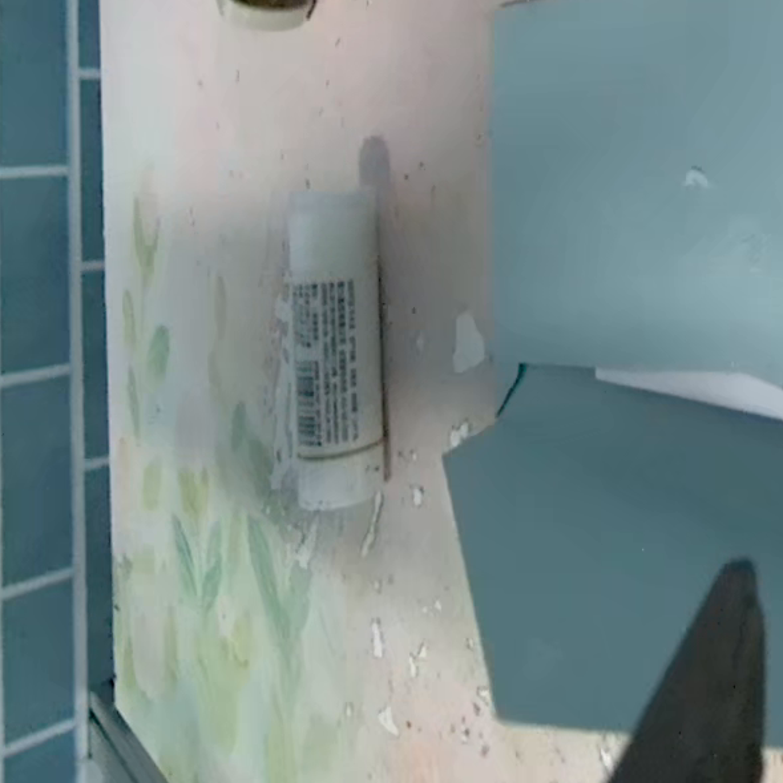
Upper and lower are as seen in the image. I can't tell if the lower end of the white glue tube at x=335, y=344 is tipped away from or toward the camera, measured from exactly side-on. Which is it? Away
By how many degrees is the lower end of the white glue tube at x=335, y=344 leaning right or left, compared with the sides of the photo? 3 degrees right
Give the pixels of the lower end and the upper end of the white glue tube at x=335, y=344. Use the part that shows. x=343, y=507 and x=328, y=189
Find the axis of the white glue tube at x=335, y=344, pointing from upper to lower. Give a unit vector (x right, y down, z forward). [0.11, 0.97, 0.19]
